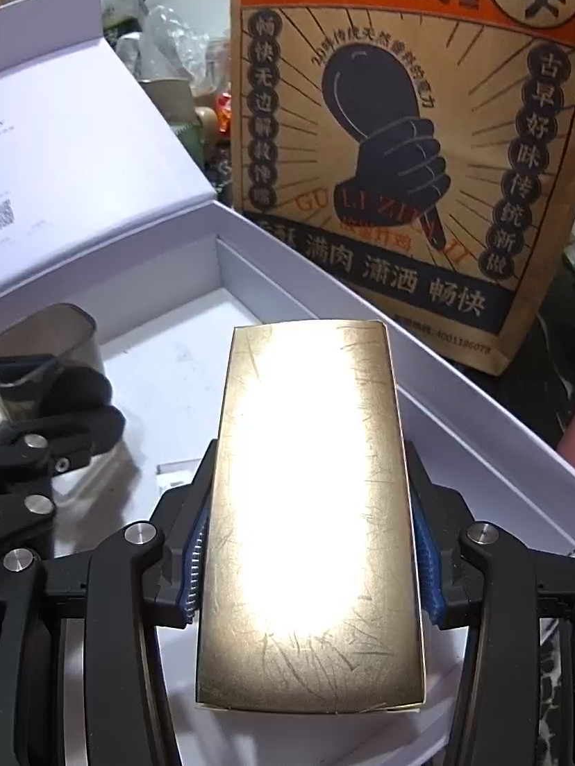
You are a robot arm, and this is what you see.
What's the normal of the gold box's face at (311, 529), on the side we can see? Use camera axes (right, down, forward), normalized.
(-0.09, -0.57, -0.82)
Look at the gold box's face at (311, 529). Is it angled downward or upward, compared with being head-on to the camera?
Up
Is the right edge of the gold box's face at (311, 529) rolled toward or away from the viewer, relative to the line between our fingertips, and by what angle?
3 degrees toward
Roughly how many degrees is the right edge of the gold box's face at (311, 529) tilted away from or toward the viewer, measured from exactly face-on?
3 degrees toward
